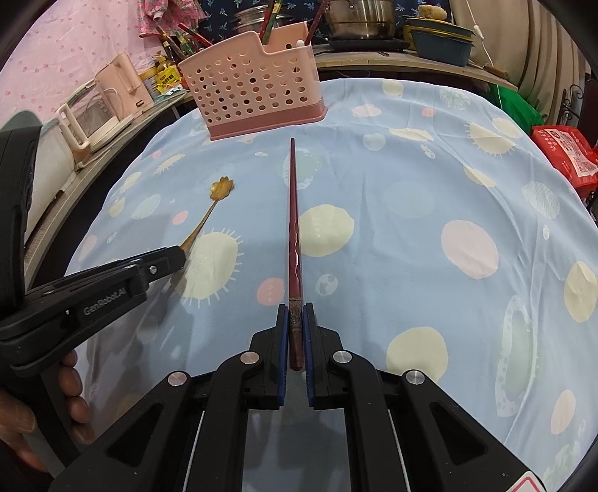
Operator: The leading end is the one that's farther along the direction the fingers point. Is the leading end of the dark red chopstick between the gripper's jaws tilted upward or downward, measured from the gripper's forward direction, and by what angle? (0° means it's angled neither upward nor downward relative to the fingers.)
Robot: 37° upward
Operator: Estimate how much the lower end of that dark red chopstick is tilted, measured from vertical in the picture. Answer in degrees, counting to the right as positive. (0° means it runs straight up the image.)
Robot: 1
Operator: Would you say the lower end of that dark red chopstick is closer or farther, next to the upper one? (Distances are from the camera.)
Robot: Closer
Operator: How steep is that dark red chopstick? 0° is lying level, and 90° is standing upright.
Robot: 3°
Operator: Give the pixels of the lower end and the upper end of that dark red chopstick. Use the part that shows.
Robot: (296, 371) and (292, 138)
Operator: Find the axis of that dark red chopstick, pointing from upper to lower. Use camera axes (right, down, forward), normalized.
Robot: (0.03, 0.77, -0.64)
